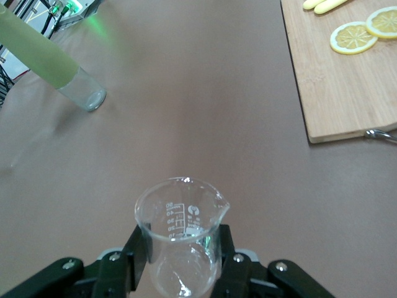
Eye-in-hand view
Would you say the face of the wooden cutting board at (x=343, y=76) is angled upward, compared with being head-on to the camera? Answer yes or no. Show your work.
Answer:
Normal (right, down, forward): x=-0.42, y=-0.45, z=-0.79
Result: Yes.
